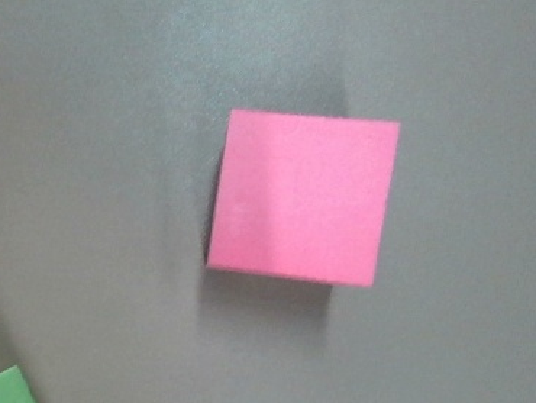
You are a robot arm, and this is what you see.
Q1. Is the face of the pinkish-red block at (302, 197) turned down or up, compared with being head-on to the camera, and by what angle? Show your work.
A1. Normal (right, down, forward): (0.13, -0.13, -0.98)
Result: 8° up

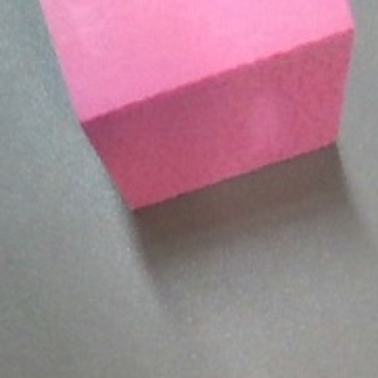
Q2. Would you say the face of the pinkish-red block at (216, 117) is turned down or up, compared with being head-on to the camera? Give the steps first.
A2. Normal (right, down, forward): (0.28, 0.90, -0.34)
Result: Down

